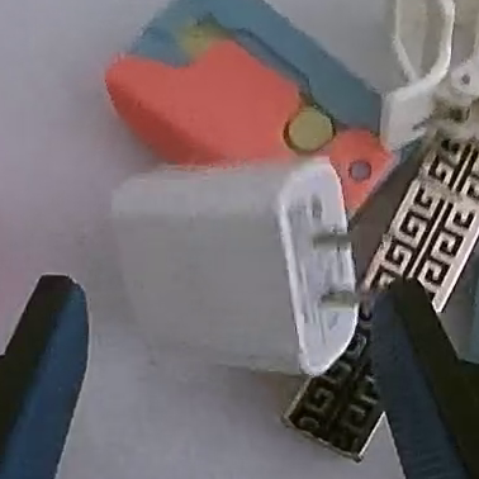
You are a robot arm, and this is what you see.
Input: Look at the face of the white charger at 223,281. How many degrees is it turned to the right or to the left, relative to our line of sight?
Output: Left by 30°.
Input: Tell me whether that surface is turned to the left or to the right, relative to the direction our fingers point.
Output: Left.
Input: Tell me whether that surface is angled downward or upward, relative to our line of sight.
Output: Down.
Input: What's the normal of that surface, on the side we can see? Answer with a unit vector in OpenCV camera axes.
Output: x=-0.45, y=0.30, z=-0.84
